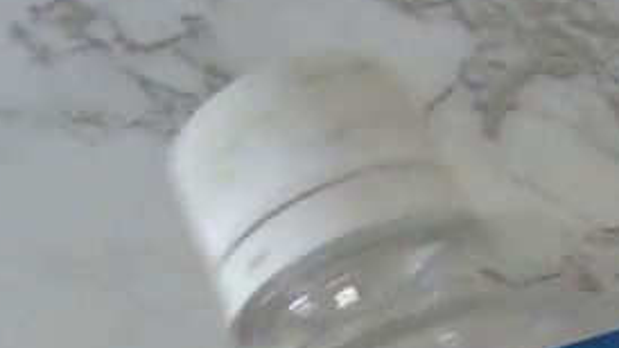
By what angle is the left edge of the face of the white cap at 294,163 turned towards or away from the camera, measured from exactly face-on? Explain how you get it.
Normal (right, down, forward): x=-0.08, y=-0.43, z=-0.90
Result: 6 degrees away
